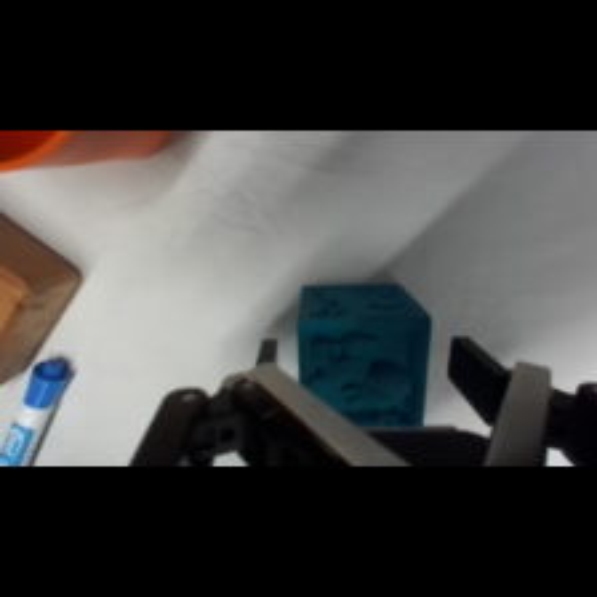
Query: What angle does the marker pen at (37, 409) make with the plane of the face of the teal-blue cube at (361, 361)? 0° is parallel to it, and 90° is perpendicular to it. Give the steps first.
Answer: Ends: lower (11, 465); upper (59, 359)
Axis, upper to lower (right, down, forward): x=-0.52, y=0.83, z=0.20
Other normal: x=-0.06, y=0.21, z=-0.98
Result: 1°
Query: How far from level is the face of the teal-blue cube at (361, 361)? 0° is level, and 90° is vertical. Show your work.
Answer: Normal (right, down, forward): x=-0.06, y=0.21, z=-0.98
Up: x=-0.04, y=0.27, z=-0.96
Result: 4°
